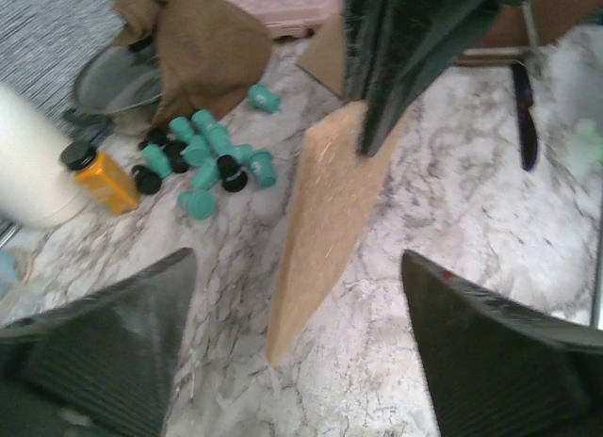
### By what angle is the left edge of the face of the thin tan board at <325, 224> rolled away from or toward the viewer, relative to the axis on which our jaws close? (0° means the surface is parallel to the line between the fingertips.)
toward by 55°

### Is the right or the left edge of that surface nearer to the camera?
left

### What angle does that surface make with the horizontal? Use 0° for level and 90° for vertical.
80°

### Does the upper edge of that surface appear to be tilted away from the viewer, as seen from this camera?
no

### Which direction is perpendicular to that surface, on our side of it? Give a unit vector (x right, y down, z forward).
[0.82, 0.46, -0.36]

